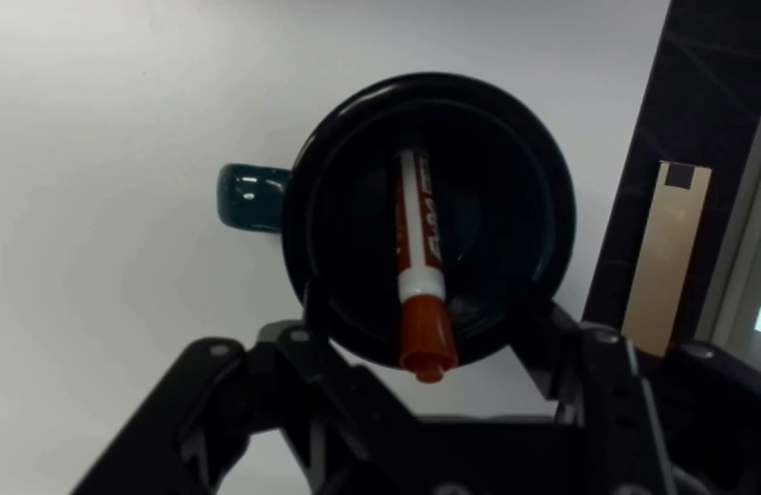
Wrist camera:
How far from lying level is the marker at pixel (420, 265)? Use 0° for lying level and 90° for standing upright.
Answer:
46 deg
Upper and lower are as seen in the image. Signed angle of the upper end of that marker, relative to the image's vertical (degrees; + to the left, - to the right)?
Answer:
5
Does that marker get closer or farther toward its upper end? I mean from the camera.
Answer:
farther
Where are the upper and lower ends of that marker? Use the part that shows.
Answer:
(410, 150) and (429, 383)
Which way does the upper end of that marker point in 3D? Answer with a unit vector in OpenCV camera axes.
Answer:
(-0.02, -0.79, 0.61)
